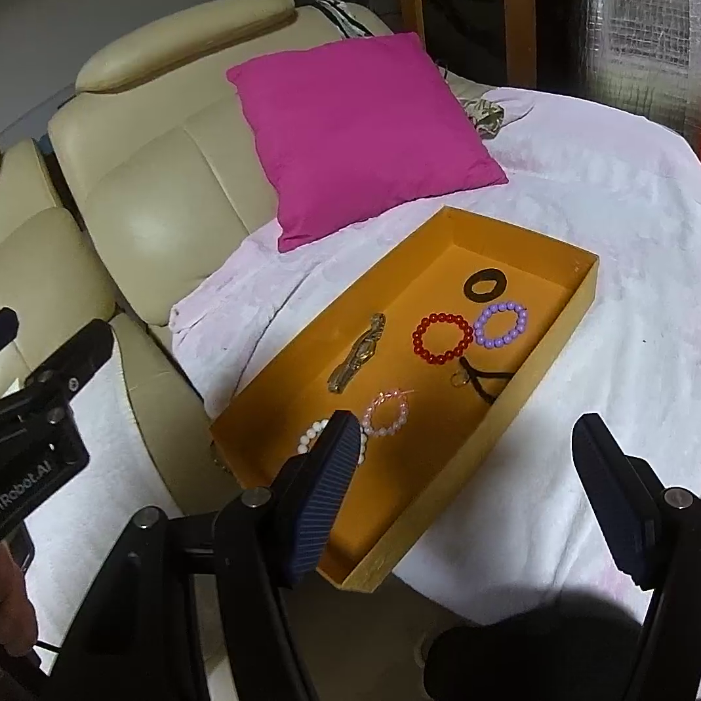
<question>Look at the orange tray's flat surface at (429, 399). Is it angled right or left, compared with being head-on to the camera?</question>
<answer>Left</answer>
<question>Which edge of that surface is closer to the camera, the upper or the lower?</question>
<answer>The lower edge</answer>
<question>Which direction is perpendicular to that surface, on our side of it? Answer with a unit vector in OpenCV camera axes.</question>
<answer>(-0.34, -0.60, -0.73)</answer>
